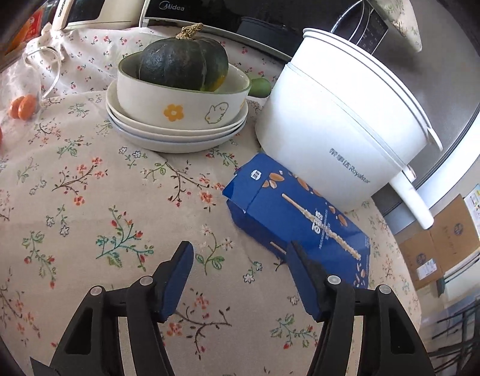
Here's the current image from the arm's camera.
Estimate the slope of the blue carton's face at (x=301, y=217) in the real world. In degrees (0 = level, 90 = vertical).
1°.
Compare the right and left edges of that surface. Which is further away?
Right.
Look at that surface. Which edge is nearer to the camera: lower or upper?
Lower.
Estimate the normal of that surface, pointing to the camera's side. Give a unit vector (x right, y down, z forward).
[0.39, -0.59, -0.71]
